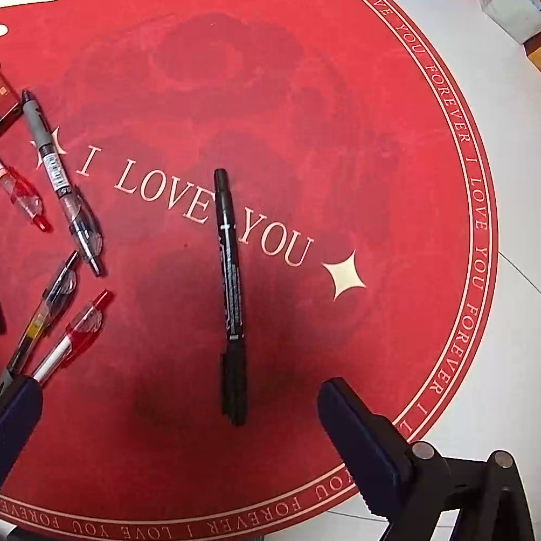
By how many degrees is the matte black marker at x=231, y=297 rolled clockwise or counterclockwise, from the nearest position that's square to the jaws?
4° CCW.
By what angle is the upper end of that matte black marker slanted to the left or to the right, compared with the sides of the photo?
3° left.
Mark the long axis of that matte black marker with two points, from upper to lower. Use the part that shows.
x=222, y=168 and x=235, y=426
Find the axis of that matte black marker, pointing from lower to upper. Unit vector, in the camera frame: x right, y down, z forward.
x=-0.05, y=-1.00, z=-0.03
